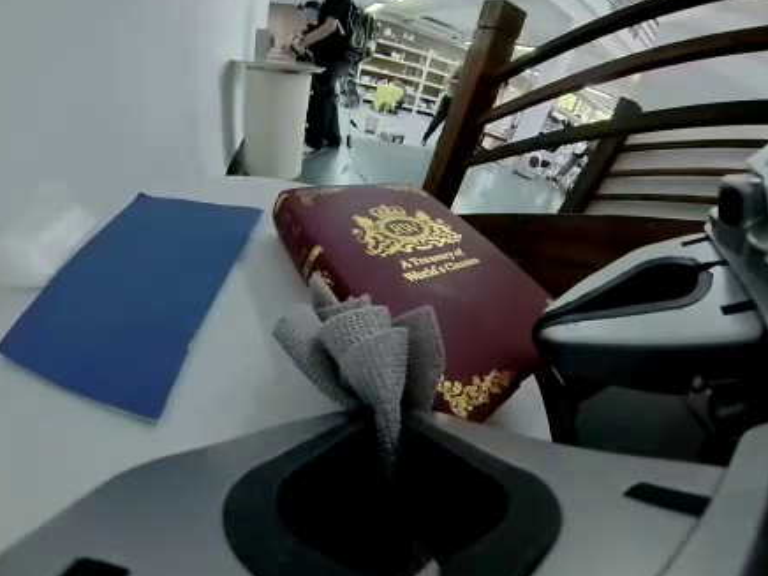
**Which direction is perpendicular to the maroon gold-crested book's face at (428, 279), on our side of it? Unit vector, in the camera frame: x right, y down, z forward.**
x=0.25, y=-0.68, z=-0.69

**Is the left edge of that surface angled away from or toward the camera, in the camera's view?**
toward

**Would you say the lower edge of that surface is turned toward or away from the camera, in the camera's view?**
toward

